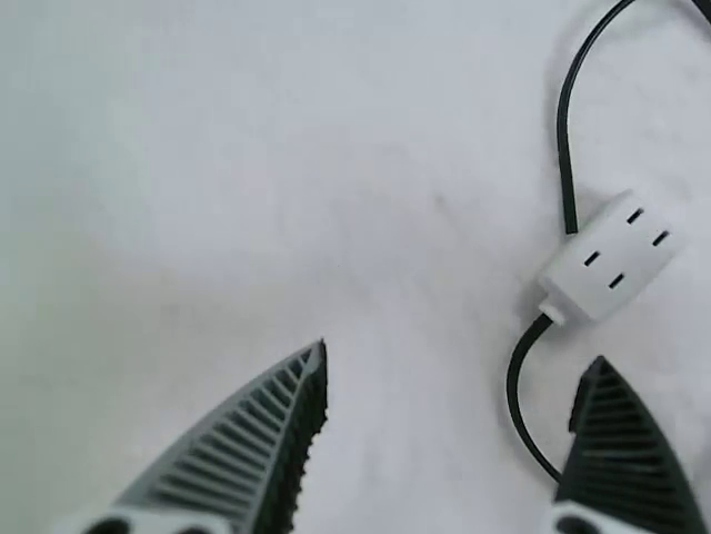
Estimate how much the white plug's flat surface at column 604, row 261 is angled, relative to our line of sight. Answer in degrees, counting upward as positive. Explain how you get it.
Normal (right, down, forward): (-0.17, 0.02, -0.99)
Result: 0
